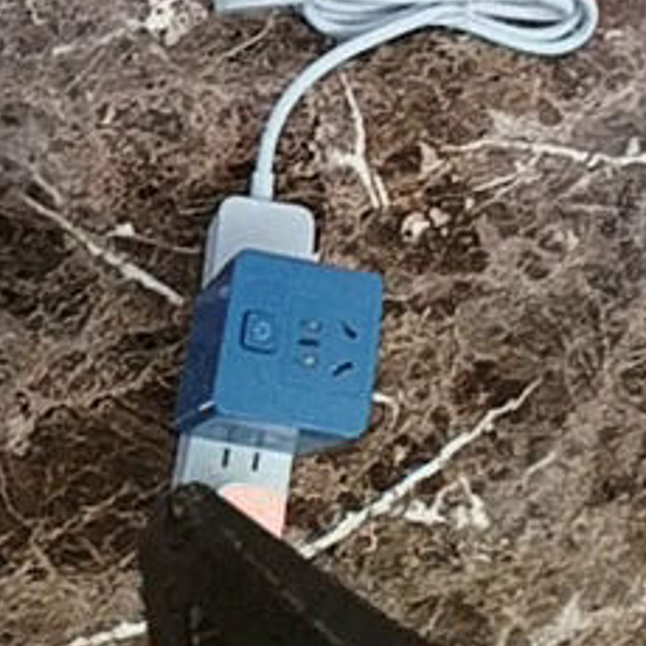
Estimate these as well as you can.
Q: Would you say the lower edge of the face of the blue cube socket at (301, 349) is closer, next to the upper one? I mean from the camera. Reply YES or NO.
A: YES
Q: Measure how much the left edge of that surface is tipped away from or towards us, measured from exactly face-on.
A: 19 degrees towards.
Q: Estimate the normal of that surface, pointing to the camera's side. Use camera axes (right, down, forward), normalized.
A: [0.34, -0.24, -0.91]
